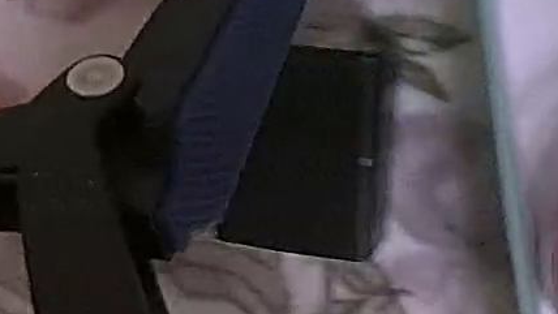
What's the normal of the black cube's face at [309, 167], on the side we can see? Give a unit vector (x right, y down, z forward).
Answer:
(-0.27, 0.16, -0.95)
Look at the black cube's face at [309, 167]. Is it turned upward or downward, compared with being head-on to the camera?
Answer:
Downward.
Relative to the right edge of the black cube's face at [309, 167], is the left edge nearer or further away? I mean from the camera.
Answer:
Further away.
